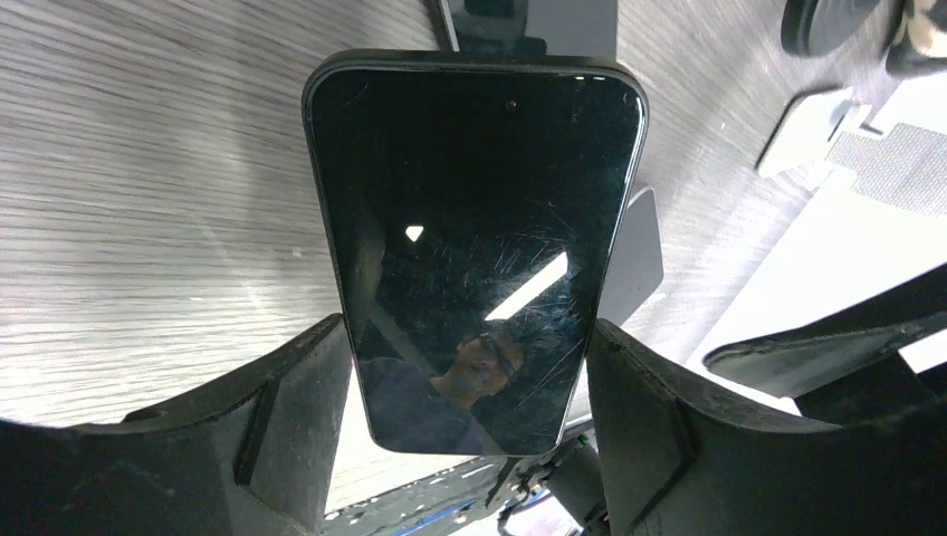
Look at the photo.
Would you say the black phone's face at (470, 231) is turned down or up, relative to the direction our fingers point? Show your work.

Normal (right, down, forward): (0.00, 0.65, -0.76)
Fingers: (0.00, -0.76, 0.65)
Result: up

